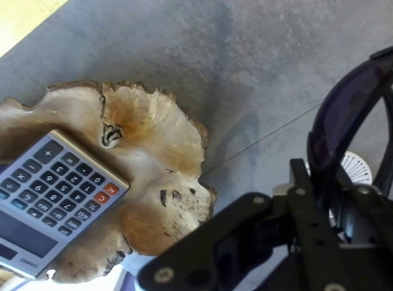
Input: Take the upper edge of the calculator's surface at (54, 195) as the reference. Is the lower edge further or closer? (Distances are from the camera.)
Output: further
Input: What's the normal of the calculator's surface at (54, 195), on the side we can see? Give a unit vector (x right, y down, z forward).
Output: [0.20, 0.27, -0.94]
